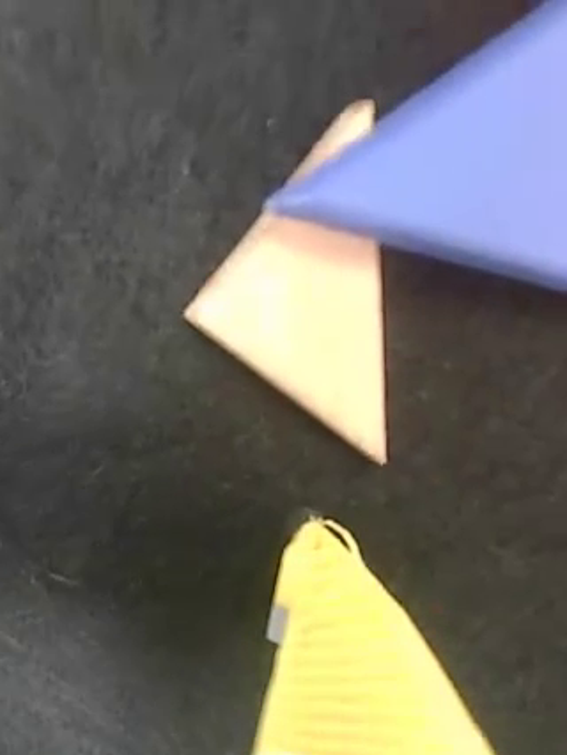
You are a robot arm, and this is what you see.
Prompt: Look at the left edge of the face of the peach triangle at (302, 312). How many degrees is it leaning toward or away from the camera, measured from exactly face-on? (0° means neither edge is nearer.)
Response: 17° toward the camera

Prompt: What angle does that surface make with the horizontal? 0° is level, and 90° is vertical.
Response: 4°

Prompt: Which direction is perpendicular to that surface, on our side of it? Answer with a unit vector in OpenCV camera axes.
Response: (0.27, 0.18, -0.95)

